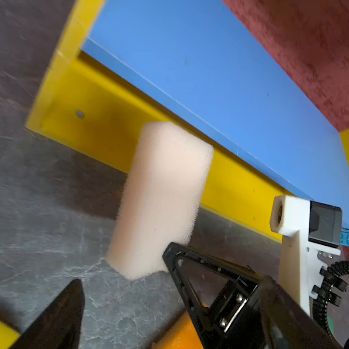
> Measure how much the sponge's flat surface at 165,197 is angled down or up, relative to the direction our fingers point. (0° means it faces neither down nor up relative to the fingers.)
Up by 20 deg.
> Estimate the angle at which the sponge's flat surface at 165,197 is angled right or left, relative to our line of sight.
Right by 36 deg.
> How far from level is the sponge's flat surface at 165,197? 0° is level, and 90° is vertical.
25 deg.
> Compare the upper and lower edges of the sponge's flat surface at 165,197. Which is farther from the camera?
Lower.
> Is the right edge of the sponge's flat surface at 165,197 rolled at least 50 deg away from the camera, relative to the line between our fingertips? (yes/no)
No.
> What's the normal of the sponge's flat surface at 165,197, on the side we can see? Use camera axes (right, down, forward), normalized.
(0.60, 0.15, -0.78)
